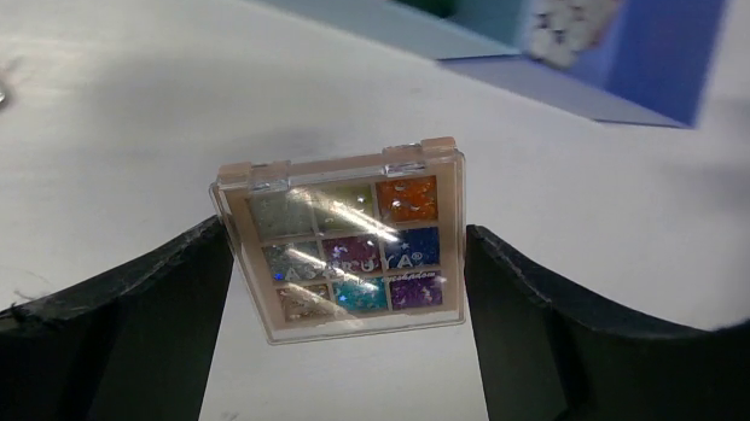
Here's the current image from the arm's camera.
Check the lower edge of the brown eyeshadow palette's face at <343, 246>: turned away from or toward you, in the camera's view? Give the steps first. Normal (right, down, forward): (0.07, 0.57, -0.82)
Result: Away from me.
